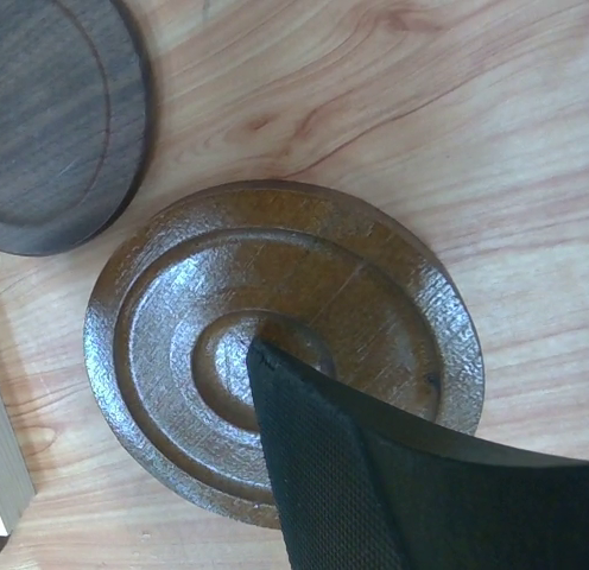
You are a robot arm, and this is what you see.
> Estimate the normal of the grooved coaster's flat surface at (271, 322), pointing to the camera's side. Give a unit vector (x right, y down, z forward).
[-0.03, 0.34, -0.94]
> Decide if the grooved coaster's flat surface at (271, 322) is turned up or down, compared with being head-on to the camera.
down
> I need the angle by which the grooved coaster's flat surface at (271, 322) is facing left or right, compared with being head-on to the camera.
left by 5°
